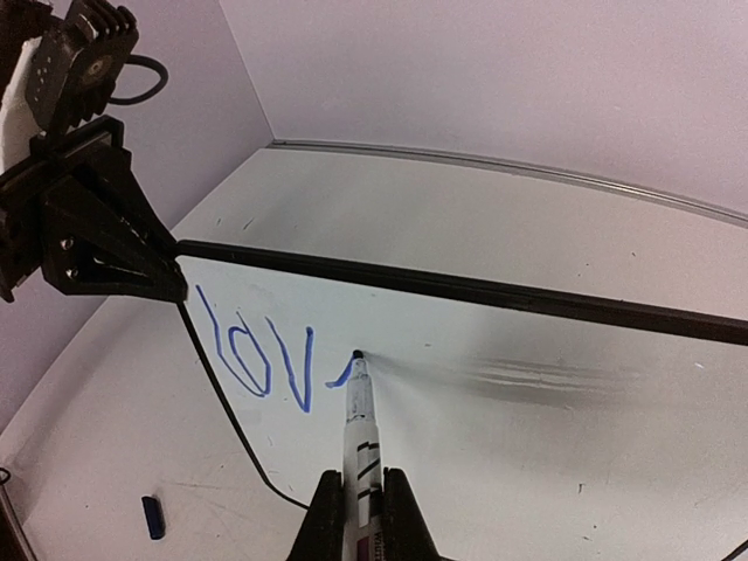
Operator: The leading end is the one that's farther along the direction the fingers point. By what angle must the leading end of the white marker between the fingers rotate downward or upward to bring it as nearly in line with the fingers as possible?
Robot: turn it up by 4°
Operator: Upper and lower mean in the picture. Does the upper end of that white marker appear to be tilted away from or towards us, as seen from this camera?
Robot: away
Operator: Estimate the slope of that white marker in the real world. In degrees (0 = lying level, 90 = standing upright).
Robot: 24°
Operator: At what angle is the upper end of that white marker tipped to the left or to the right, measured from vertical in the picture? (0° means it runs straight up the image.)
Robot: left by 2°
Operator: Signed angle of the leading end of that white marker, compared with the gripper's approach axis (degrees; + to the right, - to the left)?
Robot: -1
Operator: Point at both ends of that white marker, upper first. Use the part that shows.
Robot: (359, 351) and (365, 560)
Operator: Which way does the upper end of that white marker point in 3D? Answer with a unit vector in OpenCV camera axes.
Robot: (-0.04, -0.38, 0.93)
